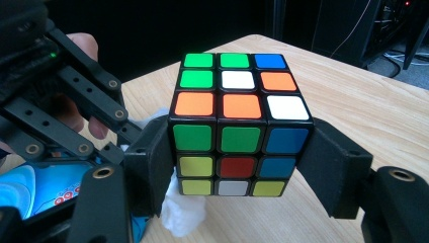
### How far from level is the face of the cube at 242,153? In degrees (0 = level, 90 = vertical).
90°

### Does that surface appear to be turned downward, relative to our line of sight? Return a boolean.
true

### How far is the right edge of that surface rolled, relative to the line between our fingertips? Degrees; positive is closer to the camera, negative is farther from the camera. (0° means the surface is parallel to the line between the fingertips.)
0

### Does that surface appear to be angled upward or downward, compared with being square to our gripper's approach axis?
down

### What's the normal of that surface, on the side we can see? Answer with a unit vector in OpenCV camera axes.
x=0.00, y=0.65, z=-0.76

